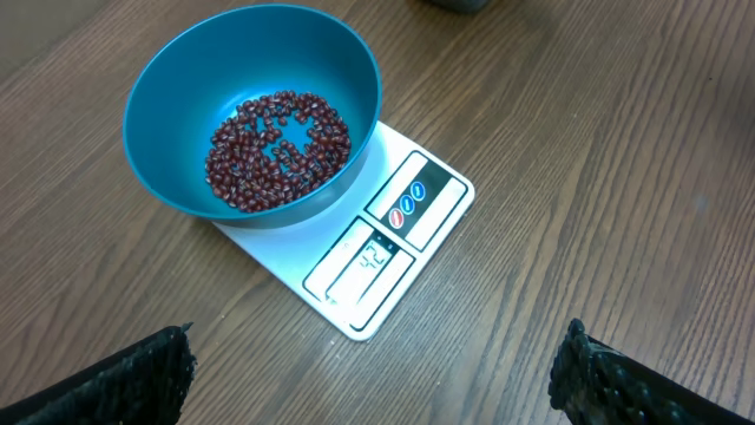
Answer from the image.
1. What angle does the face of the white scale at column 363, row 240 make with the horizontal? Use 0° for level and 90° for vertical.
6 deg
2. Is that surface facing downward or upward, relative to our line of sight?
upward
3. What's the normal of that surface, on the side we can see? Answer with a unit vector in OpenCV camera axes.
x=0.02, y=-0.34, z=-0.94
